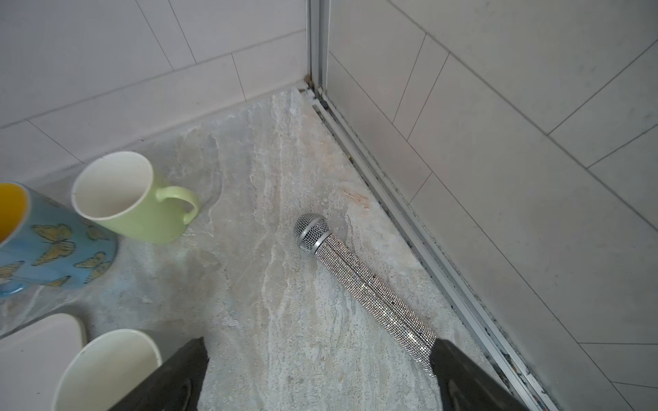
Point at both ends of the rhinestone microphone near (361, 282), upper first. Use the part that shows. (299, 217) and (439, 365)
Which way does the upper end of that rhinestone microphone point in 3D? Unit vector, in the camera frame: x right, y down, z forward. x=-0.72, y=-0.68, z=0.17
